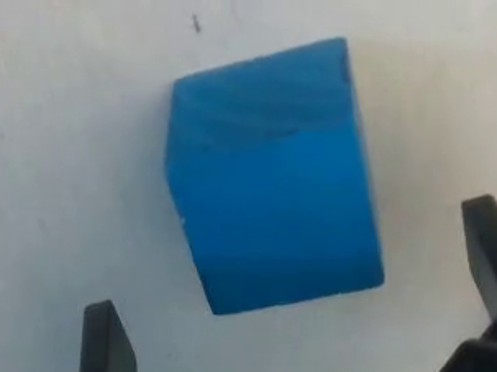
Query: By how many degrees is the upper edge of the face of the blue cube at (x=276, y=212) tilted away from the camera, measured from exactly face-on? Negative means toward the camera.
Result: -32
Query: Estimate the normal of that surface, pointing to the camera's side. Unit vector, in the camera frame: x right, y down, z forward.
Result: x=-0.02, y=0.51, z=-0.86
